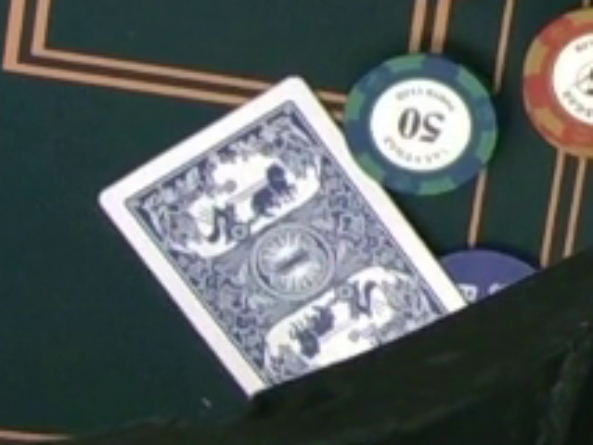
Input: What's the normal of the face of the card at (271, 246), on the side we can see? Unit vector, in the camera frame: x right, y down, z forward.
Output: x=-0.47, y=0.27, z=-0.84
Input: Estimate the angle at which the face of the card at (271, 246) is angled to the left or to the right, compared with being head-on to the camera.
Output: 30 degrees left
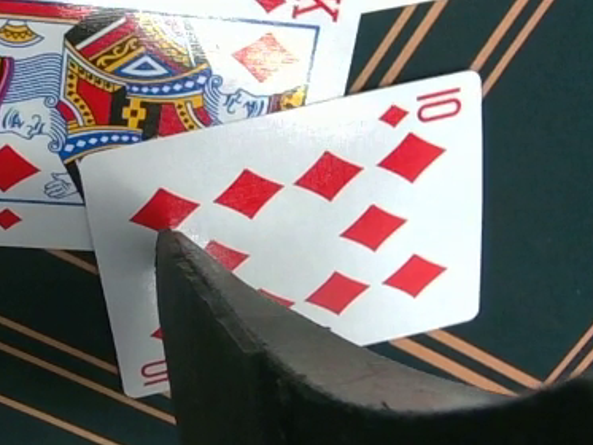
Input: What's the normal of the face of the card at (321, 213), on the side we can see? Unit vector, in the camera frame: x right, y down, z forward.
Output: x=0.38, y=0.39, z=-0.84
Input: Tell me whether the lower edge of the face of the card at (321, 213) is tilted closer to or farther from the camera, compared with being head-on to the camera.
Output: farther
